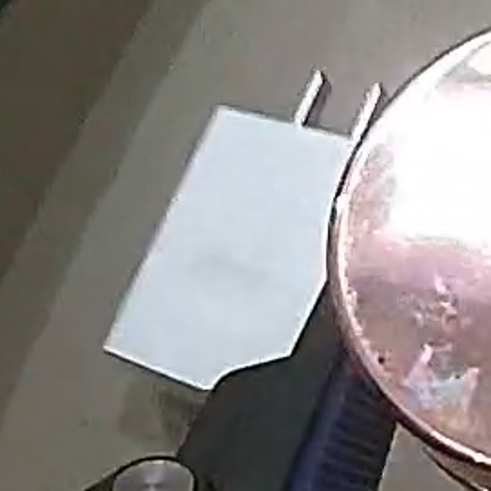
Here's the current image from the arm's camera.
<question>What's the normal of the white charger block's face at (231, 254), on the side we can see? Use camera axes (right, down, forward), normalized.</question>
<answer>(-0.41, -0.40, -0.82)</answer>
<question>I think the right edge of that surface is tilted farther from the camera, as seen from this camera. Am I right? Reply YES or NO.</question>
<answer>NO</answer>
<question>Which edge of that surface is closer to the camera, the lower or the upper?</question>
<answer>the lower edge</answer>
